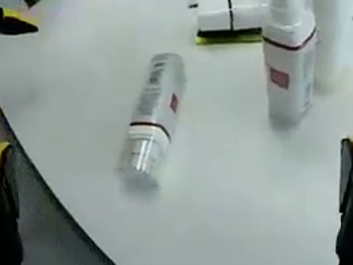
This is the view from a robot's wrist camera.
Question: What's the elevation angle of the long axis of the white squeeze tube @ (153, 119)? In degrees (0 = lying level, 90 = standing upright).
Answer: 2°

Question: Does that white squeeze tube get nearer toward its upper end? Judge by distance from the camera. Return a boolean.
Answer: false

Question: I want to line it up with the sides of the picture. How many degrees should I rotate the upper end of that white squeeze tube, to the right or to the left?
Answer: turn it to the left by 18°

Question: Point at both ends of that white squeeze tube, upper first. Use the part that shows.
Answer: (174, 54) and (133, 184)

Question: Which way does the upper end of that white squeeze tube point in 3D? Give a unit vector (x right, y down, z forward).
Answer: (0.22, -0.87, 0.44)

